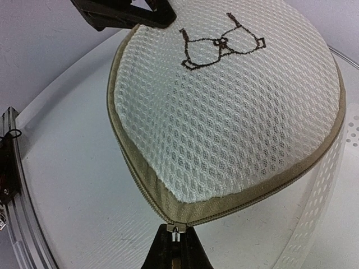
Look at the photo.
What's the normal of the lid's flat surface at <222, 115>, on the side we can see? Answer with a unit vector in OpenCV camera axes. x=-0.17, y=-0.32, z=-0.93
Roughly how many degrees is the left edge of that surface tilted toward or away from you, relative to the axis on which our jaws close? 11° away
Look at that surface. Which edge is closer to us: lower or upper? lower
